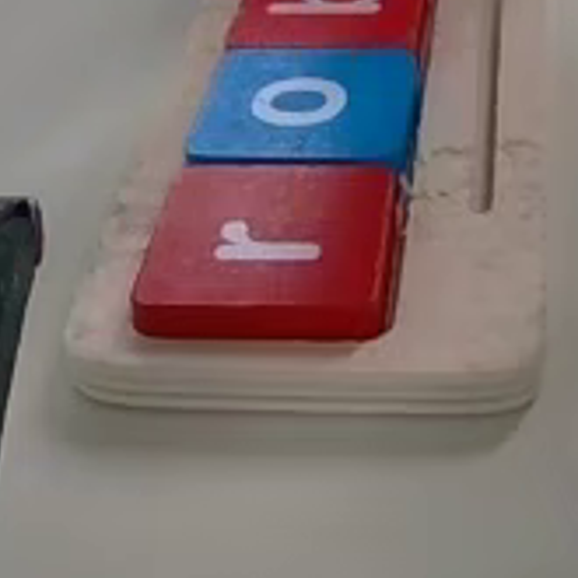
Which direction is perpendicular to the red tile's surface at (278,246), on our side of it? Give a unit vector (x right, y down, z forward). x=-0.12, y=-0.76, z=-0.64
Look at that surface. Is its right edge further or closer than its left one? closer
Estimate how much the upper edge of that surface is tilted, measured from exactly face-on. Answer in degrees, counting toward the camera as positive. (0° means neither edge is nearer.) -52
